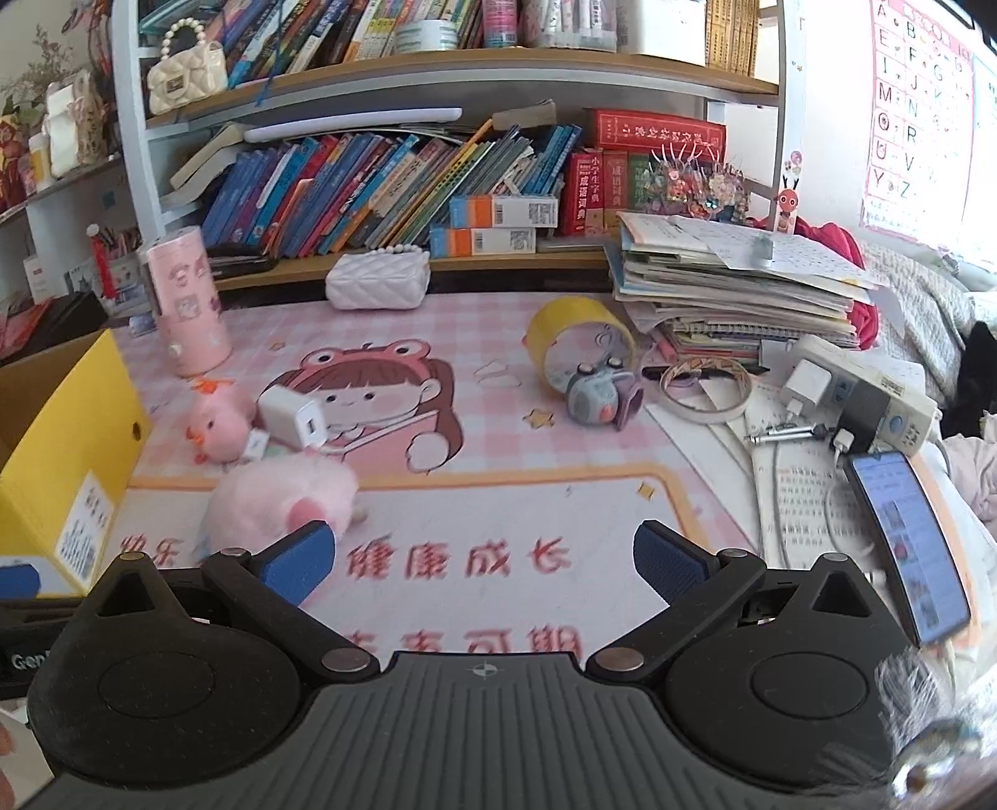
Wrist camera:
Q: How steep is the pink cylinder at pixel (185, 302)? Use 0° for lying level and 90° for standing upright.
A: 88 deg
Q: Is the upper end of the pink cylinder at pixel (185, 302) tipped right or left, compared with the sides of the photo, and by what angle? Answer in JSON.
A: {"direction": "left", "degrees": 14}
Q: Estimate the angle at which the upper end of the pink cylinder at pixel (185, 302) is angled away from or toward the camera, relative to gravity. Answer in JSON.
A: {"direction": "away", "degrees": 1}
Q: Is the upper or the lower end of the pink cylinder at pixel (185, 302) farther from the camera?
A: lower
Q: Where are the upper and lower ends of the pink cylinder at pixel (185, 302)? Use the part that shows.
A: (169, 232) and (205, 372)
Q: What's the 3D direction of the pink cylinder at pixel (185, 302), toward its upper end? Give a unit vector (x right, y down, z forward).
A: x=0.01, y=-0.83, z=-0.56
